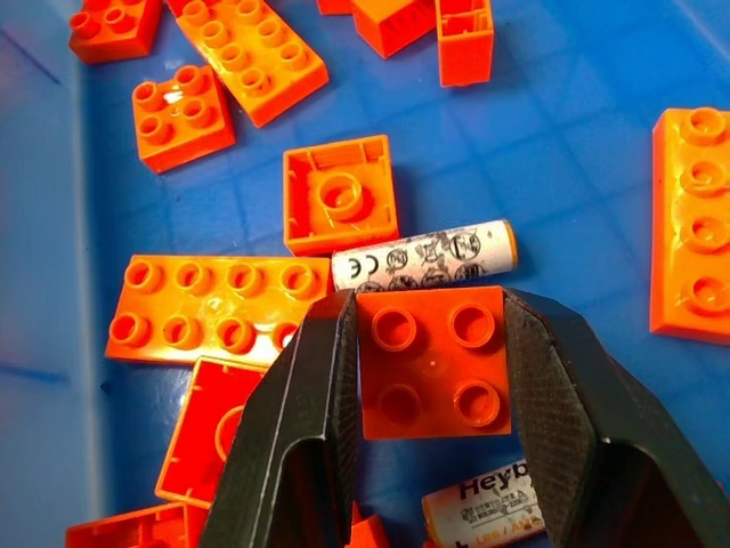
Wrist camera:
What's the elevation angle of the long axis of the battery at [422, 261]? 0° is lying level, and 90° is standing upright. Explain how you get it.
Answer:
Ends: left [333, 279]; right [515, 243]
Axis, right to left (right, down, forward): (-0.98, 0.19, 0.05)
Up: (-0.13, -0.36, -0.92)
Result: 1 degree
